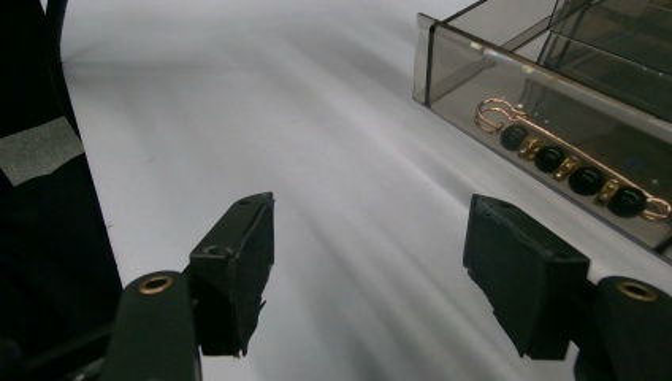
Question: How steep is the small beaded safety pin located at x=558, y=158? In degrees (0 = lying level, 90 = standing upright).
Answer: 4 degrees

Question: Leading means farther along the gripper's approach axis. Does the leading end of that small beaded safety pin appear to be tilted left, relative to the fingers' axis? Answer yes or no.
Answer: yes

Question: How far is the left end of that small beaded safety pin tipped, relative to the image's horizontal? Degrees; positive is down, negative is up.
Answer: -33

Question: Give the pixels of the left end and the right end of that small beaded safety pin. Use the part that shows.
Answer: x=477, y=106 and x=660, y=223

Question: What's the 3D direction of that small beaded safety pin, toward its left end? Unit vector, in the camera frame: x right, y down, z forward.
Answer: x=-0.61, y=-0.63, z=0.49

